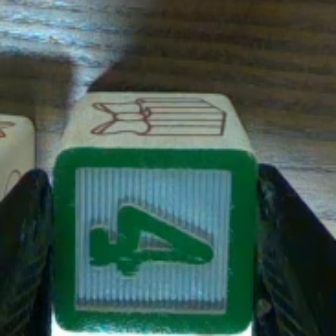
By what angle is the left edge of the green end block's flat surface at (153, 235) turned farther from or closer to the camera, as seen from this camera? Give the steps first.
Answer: Normal (right, down, forward): [0.05, 0.23, -0.97]
Result: Closer by 1 degree.
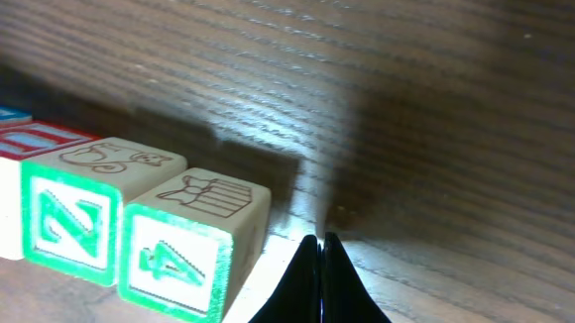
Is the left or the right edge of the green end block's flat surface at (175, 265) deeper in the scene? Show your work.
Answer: Normal (right, down, forward): [-0.24, 0.22, -0.94]
Result: Left.
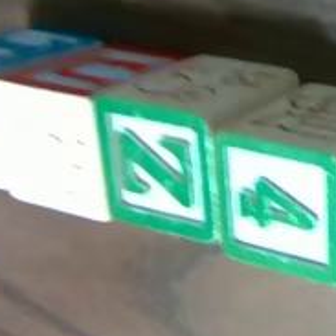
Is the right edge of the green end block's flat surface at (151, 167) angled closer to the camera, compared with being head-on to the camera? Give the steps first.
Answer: Normal (right, down, forward): [-0.69, 0.38, -0.61]
Result: Yes.
